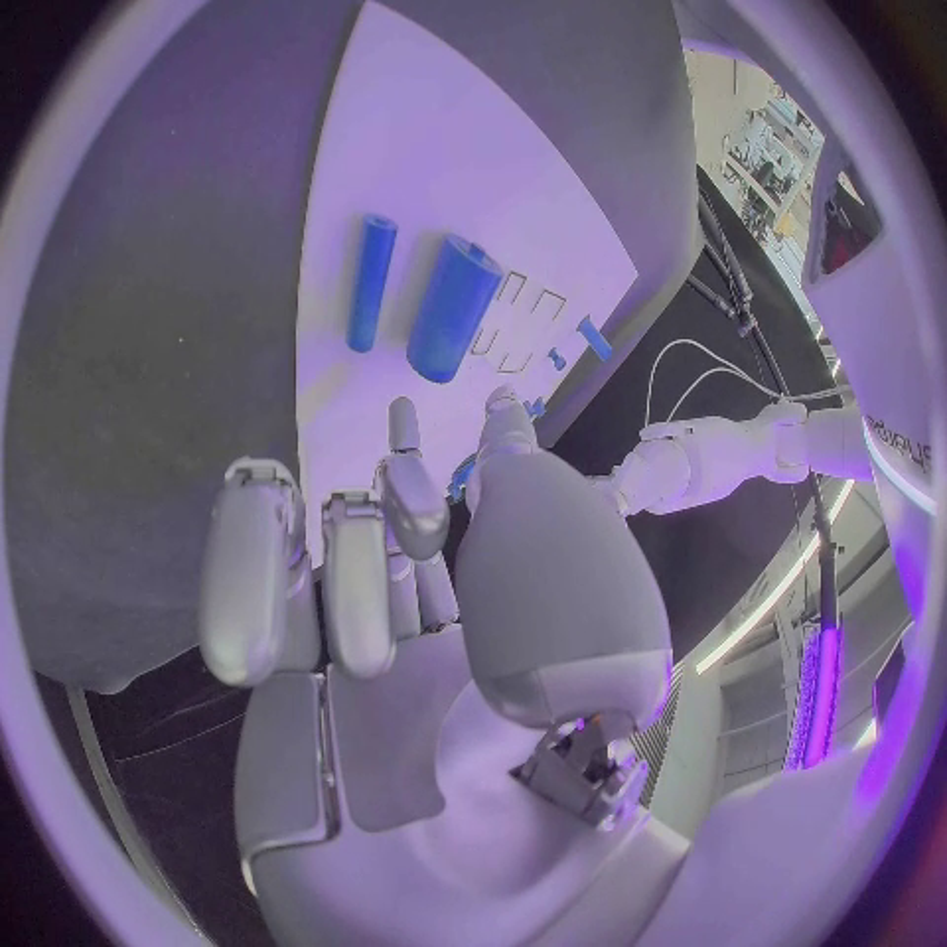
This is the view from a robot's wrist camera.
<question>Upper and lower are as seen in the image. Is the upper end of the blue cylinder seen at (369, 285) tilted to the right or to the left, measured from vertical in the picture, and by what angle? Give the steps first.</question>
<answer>Ends: upper (383, 217); lower (358, 351)
Result: 11 degrees right</answer>
